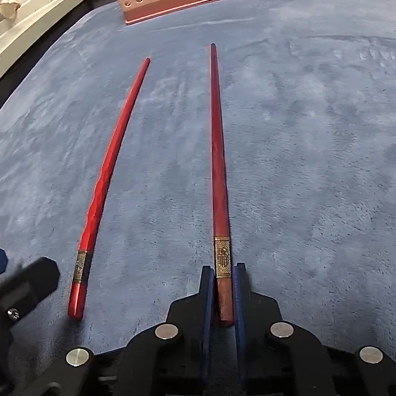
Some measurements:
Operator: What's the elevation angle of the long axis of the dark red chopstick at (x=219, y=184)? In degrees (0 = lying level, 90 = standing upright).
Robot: 1°
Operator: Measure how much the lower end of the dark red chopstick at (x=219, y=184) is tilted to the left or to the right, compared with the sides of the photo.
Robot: 3° right
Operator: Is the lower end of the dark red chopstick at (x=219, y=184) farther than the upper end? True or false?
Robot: False
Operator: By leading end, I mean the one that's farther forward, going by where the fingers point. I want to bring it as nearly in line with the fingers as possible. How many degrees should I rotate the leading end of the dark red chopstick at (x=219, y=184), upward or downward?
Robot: Turn it 42° down
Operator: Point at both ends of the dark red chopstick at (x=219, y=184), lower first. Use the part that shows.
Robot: (x=226, y=325) and (x=213, y=43)
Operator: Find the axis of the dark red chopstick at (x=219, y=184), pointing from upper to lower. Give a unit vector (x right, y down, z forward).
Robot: [-0.01, 0.83, -0.56]
